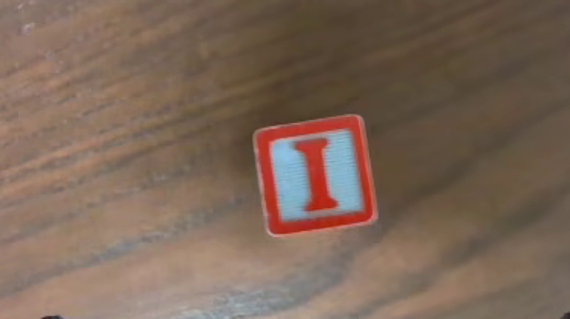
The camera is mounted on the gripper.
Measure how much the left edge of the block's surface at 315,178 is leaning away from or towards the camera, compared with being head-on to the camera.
2 degrees away
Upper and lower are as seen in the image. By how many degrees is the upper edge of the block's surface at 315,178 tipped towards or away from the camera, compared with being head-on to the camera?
2 degrees away
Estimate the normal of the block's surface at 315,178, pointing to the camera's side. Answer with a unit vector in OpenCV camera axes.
(-0.10, -0.08, -0.99)
